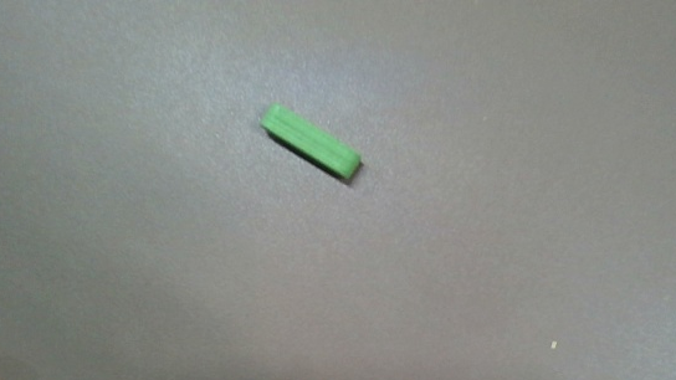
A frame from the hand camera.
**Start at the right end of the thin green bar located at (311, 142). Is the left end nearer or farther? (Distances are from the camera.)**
farther

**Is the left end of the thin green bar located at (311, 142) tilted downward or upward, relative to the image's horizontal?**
upward

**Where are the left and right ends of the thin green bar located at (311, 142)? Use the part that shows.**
(265, 113) and (356, 170)

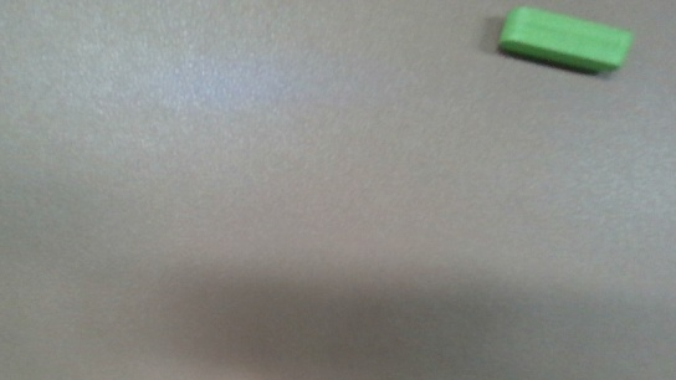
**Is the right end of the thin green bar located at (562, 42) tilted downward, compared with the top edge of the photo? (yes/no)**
yes

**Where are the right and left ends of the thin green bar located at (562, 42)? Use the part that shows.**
(627, 55) and (502, 29)

